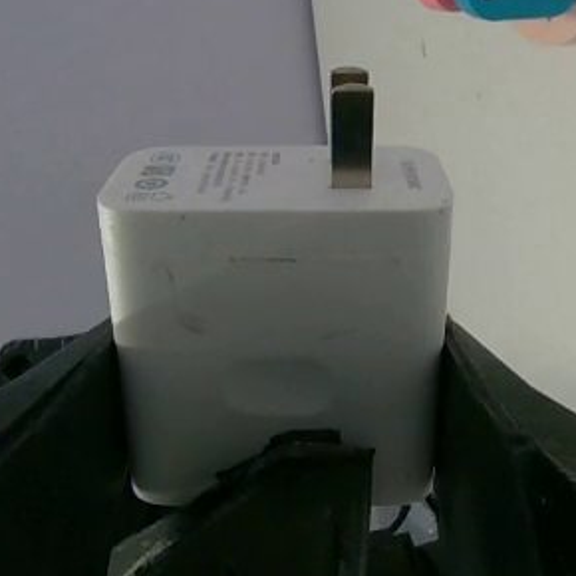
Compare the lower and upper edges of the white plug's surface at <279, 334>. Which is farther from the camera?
the lower edge
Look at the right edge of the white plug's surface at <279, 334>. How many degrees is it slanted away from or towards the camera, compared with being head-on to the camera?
towards the camera by 2°
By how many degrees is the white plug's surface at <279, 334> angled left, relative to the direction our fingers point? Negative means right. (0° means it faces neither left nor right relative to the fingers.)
-1
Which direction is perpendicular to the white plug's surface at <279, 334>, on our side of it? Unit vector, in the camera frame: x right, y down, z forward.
[-0.02, 0.43, -0.90]
